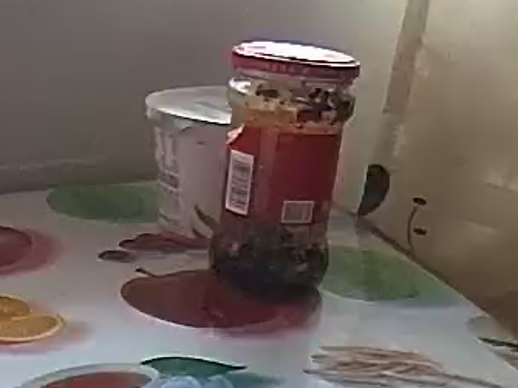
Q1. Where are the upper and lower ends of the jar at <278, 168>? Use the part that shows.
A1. <291, 42> and <265, 296>

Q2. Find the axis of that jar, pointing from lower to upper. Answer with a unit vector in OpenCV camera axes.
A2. (0.08, -0.96, -0.27)

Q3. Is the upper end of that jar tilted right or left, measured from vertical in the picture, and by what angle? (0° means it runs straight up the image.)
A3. Right by 6 deg.

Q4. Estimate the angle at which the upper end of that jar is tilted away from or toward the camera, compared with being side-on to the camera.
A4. Toward by 14 deg.

